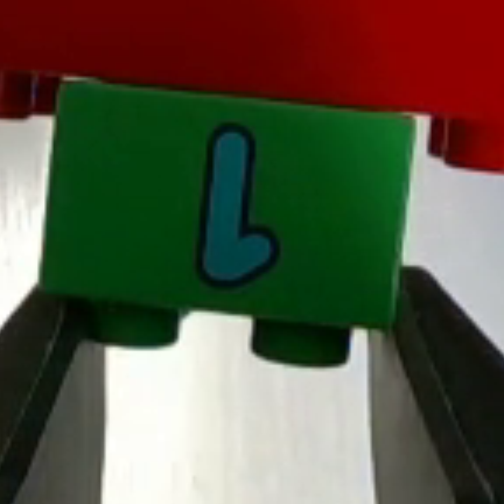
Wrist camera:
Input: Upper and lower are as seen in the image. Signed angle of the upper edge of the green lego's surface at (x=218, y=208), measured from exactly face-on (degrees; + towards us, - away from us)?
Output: 7
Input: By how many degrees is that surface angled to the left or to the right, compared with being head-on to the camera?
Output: To the left by 1°.
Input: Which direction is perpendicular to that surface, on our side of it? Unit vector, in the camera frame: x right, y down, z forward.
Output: (0.00, 0.15, -0.99)
